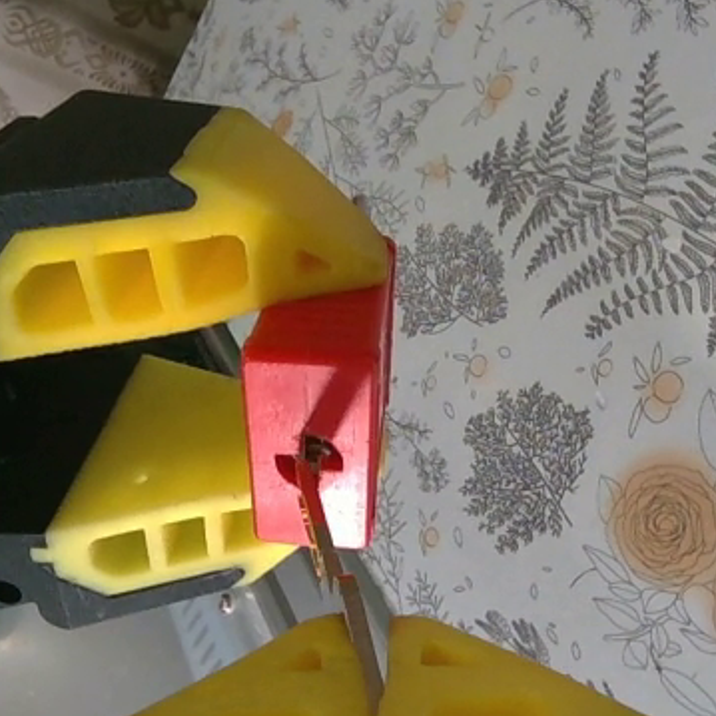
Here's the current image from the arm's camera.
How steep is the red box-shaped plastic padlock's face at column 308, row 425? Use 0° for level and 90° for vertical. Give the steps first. Normal (right, down, forward): [-0.08, 0.52, -0.85]
Up: [-0.74, -0.19, -0.65]
Result: 60 degrees
